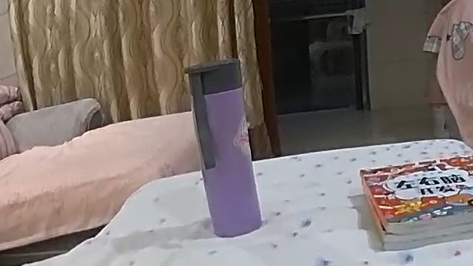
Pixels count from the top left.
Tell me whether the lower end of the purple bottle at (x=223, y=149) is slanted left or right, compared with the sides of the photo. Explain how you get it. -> Ends: lower (x=242, y=235); upper (x=210, y=61)
Result: right
